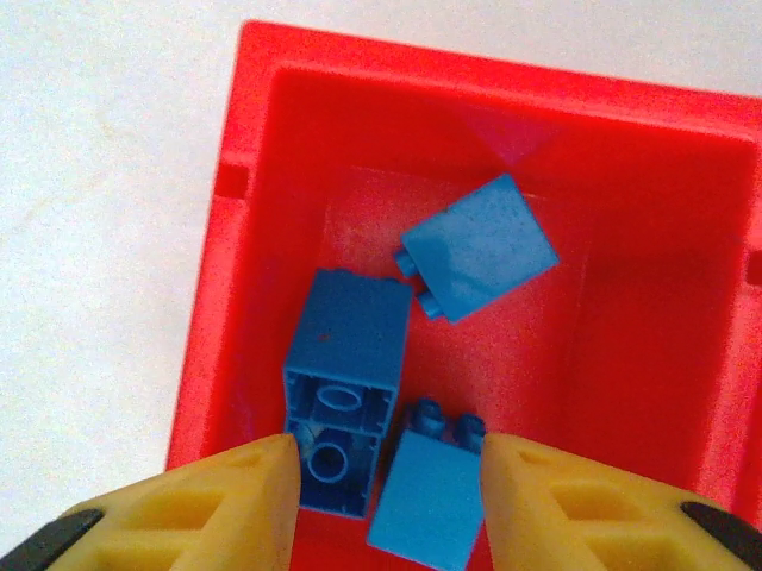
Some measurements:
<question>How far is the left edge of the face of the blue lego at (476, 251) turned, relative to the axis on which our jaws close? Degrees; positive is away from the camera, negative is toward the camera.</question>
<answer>1</answer>
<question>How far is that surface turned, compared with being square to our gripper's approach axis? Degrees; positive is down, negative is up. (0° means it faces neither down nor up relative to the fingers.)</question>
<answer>-23</answer>
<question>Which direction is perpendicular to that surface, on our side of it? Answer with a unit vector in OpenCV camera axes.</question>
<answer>(-0.03, 0.05, -1.00)</answer>
